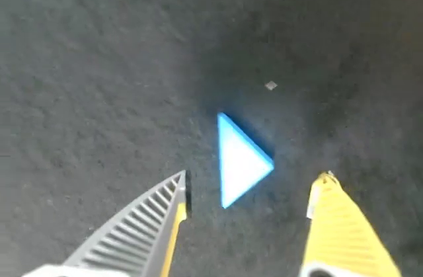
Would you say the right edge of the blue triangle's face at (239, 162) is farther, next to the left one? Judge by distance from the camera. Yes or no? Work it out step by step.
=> Normal (right, down, forward): (-0.26, 0.34, -0.90)
Result: no
